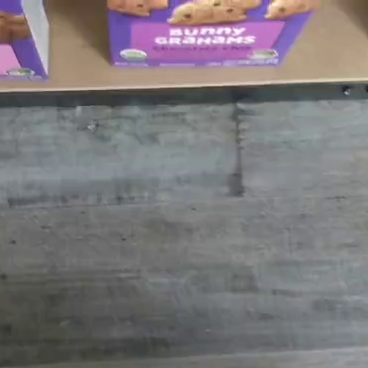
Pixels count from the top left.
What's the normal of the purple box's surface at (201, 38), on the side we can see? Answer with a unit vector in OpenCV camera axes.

(0.02, 0.99, -0.16)

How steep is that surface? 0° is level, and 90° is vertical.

88°

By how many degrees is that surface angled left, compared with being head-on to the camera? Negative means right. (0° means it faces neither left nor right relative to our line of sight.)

-5

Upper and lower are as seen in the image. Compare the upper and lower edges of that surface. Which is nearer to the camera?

upper

